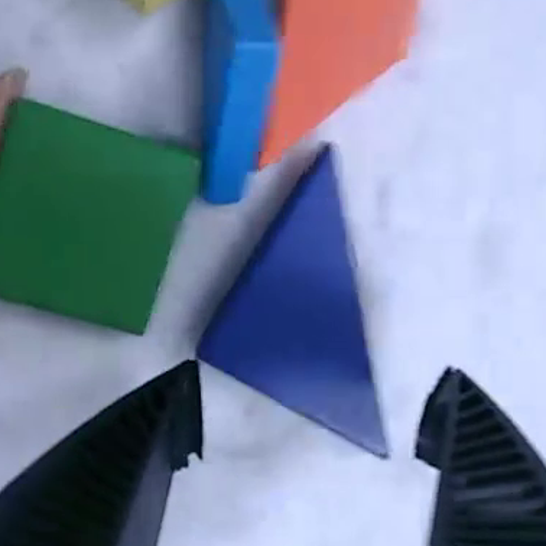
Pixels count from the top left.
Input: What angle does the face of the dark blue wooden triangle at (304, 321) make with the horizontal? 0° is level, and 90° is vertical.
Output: 1°
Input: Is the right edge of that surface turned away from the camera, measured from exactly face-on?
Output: yes
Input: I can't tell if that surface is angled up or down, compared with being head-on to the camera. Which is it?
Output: down
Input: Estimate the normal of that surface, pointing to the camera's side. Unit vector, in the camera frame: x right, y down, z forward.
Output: [0.19, 0.09, -0.98]
